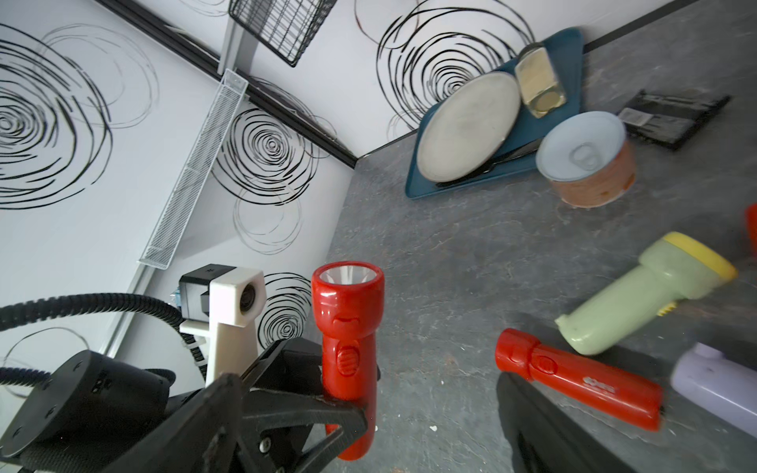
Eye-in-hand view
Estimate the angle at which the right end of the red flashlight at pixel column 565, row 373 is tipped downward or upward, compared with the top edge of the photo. down by 23 degrees
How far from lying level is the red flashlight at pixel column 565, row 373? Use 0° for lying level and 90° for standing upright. 3 degrees
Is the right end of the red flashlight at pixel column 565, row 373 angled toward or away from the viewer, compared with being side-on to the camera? toward
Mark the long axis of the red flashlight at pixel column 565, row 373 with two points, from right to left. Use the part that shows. column 661, row 414 and column 496, row 343
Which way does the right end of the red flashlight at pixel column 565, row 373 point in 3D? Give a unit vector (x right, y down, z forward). x=0.62, y=0.09, z=-0.78
